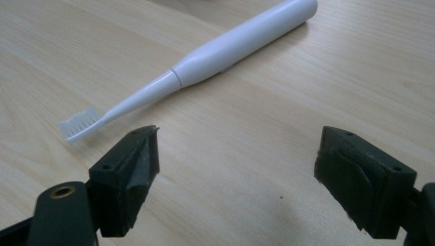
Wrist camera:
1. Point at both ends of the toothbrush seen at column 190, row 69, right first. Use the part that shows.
column 316, row 1 and column 66, row 138
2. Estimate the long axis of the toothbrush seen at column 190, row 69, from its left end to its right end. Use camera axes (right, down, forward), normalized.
[0.82, -0.52, 0.25]
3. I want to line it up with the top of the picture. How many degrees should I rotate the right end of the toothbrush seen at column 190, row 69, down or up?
turn it down by 29 degrees
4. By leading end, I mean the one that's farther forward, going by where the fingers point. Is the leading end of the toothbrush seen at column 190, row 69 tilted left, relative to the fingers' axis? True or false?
false
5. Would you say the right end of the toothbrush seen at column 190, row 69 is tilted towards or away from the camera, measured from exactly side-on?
away
